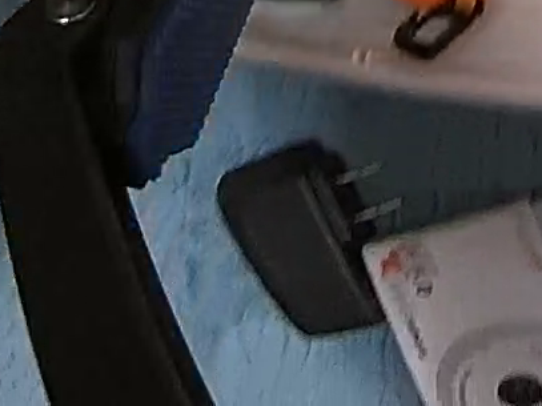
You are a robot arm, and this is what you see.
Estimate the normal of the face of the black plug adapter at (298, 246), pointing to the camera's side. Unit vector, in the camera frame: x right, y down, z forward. [-0.41, 0.16, -0.90]
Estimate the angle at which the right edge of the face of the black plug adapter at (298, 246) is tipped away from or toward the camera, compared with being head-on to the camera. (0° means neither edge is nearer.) toward by 23 degrees
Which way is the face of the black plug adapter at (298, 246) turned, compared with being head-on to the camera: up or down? down
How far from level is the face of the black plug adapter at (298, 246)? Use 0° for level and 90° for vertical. 3 degrees
